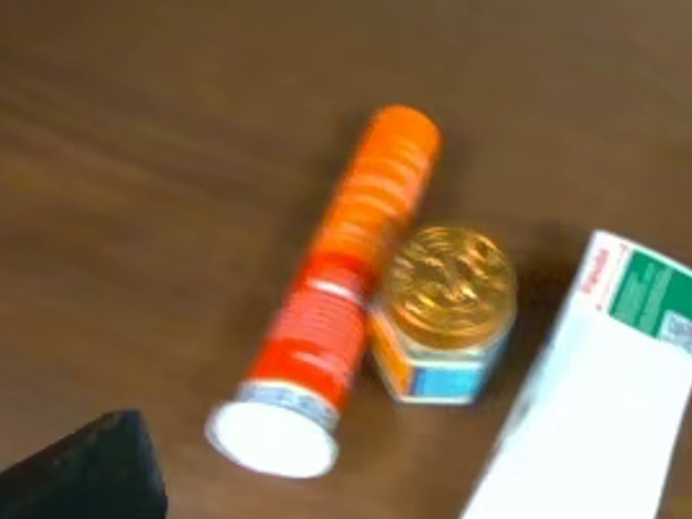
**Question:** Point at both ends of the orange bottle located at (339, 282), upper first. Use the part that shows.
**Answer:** (413, 110) and (258, 470)

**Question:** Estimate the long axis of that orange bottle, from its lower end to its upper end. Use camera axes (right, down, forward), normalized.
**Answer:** (0.31, -0.76, 0.57)

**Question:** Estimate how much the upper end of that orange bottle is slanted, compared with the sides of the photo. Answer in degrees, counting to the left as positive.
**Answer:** -23

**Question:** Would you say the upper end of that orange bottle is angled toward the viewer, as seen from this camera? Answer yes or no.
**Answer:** no

